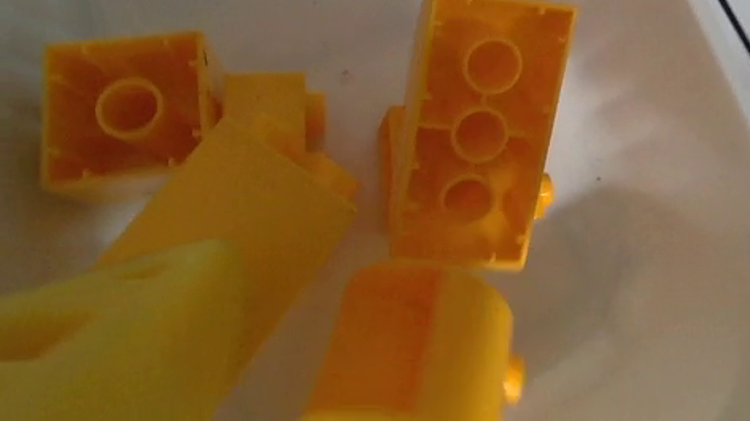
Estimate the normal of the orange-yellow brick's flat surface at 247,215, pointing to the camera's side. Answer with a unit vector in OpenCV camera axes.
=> (0.08, -0.08, -0.99)
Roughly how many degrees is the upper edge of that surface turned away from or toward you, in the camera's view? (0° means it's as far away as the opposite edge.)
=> away by 4°
